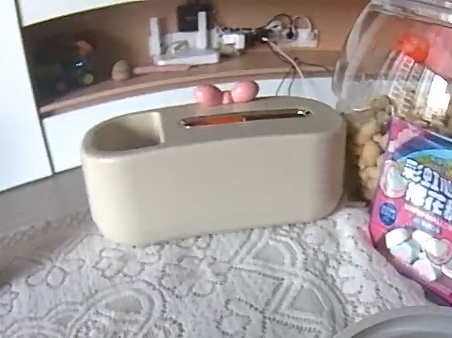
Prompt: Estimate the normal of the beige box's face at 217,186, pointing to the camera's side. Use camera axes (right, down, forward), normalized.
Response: (0.16, 0.45, -0.88)

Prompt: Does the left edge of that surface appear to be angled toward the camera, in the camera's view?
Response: yes

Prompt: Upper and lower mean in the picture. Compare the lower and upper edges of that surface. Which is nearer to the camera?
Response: upper

